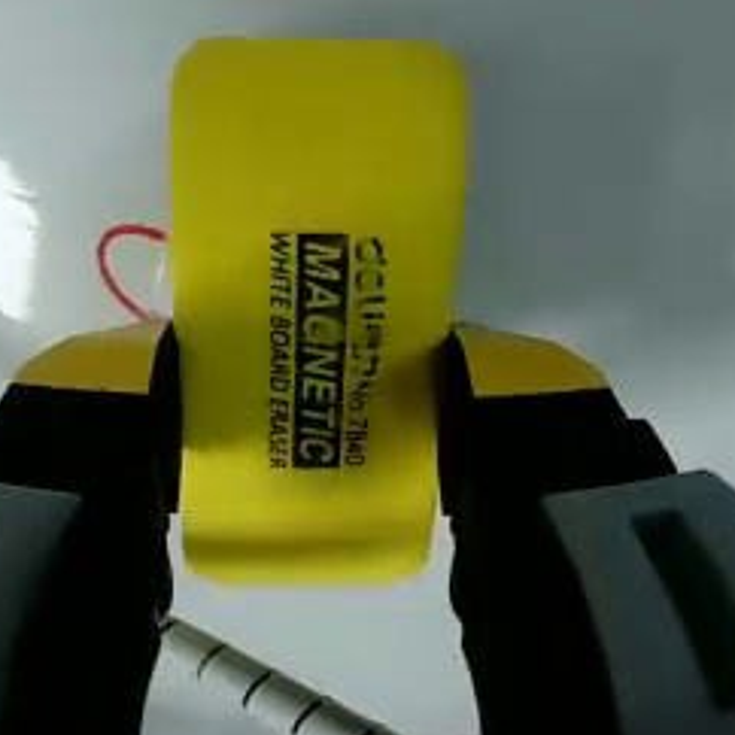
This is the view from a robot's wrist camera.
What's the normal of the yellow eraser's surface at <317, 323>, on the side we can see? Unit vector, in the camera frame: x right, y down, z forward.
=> [0.13, 0.35, -0.93]
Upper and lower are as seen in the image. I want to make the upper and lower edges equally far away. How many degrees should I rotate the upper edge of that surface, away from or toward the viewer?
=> Turn it 17 degrees away from the viewer.
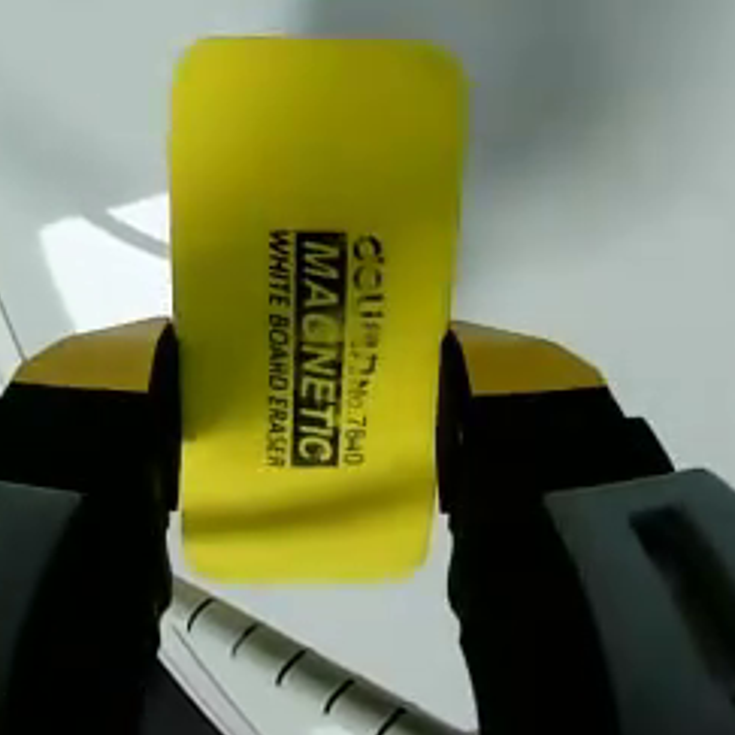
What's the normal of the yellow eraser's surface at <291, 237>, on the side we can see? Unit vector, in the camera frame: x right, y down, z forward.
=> [0.26, 0.35, -0.90]
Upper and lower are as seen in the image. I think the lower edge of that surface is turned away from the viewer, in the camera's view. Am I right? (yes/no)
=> Yes.
